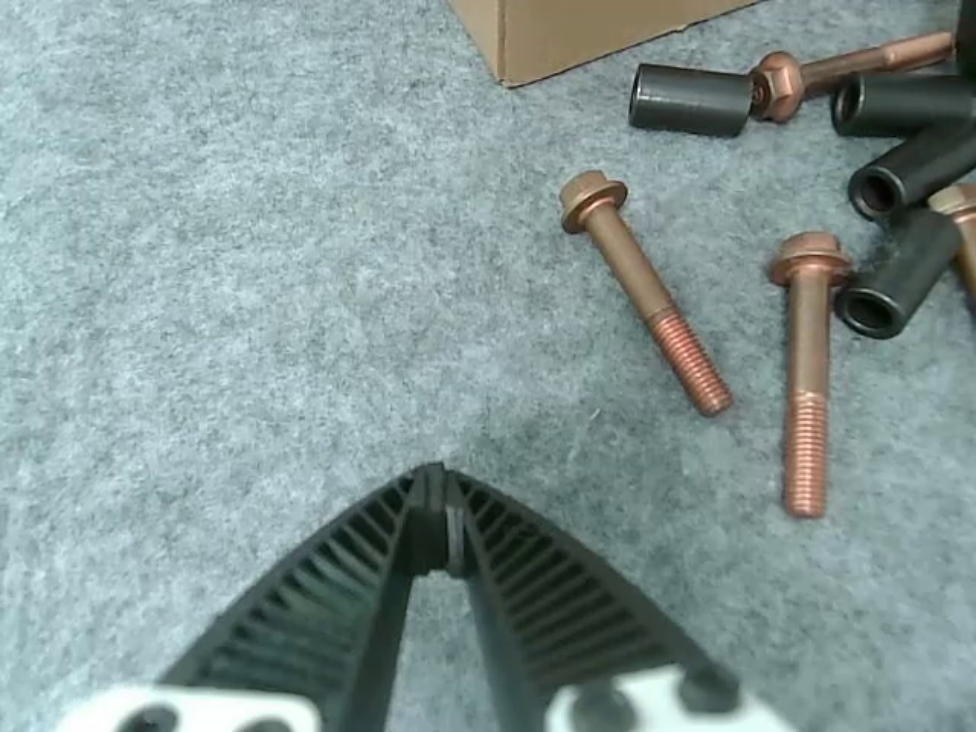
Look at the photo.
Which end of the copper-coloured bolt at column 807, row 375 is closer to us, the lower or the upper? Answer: Lower.
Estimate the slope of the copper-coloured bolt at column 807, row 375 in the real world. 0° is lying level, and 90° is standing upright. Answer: 5°.
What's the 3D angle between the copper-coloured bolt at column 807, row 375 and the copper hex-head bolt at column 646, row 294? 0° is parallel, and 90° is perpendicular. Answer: 35°.
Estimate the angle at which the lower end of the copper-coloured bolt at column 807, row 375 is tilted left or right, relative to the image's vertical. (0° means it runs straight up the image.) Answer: 1° left.
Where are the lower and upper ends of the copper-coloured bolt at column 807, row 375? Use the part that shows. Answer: column 806, row 518 and column 810, row 233
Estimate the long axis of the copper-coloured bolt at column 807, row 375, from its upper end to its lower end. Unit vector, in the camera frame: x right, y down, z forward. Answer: (-0.16, 0.93, -0.32)
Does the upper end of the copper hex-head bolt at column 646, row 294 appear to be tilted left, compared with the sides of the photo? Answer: Yes.
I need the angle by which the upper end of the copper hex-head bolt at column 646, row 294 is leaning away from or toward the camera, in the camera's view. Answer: 17° away.
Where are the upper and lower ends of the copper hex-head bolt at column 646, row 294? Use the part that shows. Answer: column 575, row 177 and column 720, row 412
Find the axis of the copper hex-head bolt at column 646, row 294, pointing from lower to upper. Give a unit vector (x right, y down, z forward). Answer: (-0.43, -0.85, 0.30)
